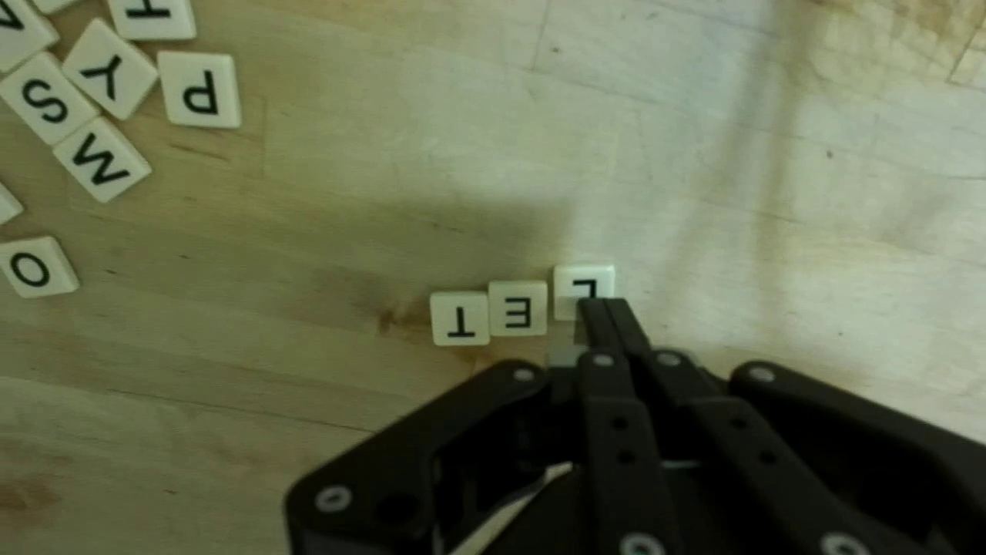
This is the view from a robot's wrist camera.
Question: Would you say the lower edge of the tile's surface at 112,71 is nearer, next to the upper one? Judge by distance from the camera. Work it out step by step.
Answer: Normal (right, down, forward): [-0.01, 0.45, -0.89]
Result: no

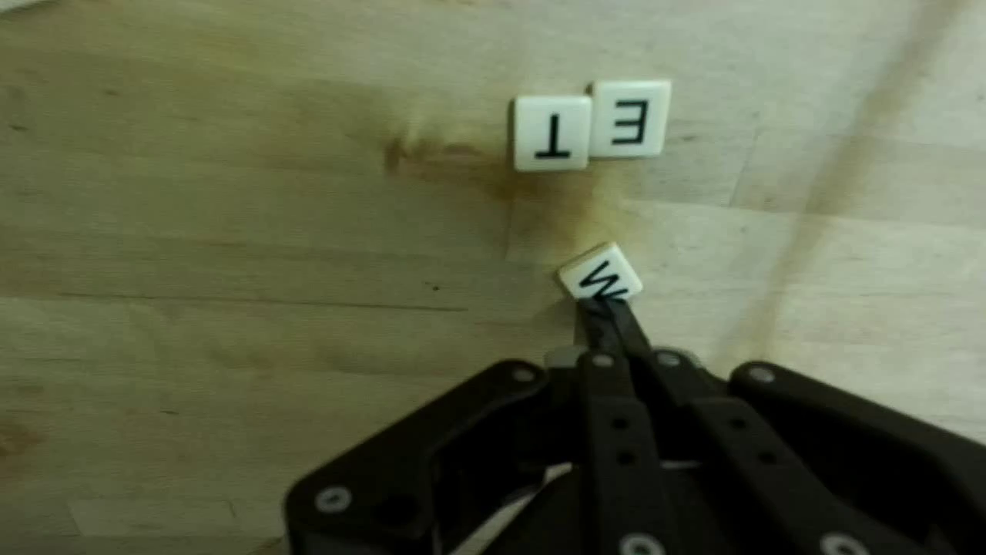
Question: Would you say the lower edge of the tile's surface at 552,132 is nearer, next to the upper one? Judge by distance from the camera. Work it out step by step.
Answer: Normal (right, down, forward): [0.06, 0.54, -0.84]
Result: no

